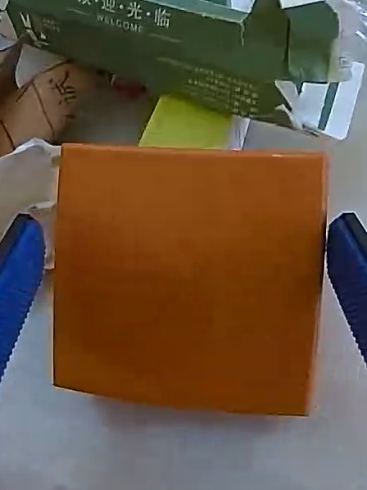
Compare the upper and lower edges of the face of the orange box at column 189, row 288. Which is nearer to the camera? The upper edge.
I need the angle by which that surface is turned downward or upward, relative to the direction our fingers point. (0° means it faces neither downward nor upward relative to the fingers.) 25 degrees upward.
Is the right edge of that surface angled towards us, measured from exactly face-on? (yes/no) Yes.
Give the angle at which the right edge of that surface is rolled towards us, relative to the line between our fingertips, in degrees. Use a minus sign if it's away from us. 11
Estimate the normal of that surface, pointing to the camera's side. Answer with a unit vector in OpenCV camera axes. [-0.20, 0.12, -0.97]
